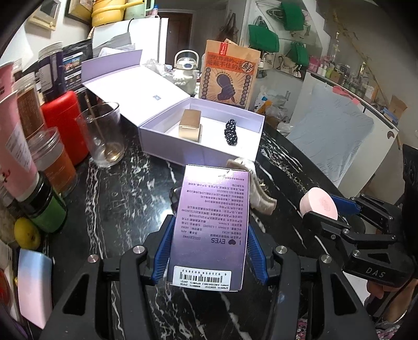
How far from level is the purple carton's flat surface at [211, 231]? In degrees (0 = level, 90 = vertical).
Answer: 19°
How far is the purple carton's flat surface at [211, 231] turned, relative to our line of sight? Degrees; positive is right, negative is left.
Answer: 4
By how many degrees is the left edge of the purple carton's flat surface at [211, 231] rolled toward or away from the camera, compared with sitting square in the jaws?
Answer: toward by 2°
